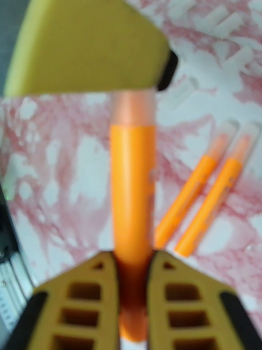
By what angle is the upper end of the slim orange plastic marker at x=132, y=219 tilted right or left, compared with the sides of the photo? 0°.
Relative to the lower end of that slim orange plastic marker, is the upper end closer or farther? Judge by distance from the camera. Closer.
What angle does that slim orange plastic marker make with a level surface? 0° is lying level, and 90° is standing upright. 21°.
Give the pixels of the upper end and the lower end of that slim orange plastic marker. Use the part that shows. x=132, y=89 and x=133, y=343
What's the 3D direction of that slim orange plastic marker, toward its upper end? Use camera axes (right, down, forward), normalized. (0.00, -0.98, -0.17)
